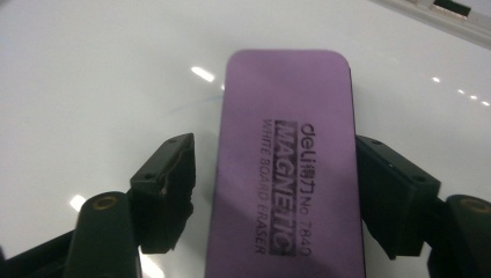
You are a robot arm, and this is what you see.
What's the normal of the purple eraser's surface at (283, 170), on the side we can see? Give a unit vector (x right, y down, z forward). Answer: x=-0.08, y=-0.30, z=-0.95
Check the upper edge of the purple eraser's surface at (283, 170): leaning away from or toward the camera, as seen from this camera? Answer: away
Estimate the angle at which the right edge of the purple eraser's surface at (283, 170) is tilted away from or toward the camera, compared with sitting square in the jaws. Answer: 5 deg toward
